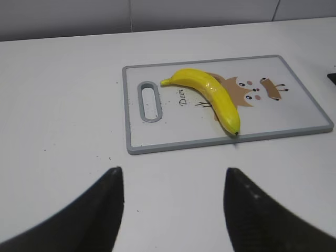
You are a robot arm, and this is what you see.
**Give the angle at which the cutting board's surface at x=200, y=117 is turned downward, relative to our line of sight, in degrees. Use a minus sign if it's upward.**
-42

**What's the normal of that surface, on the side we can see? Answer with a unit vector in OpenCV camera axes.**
[0.03, -0.65, -0.76]

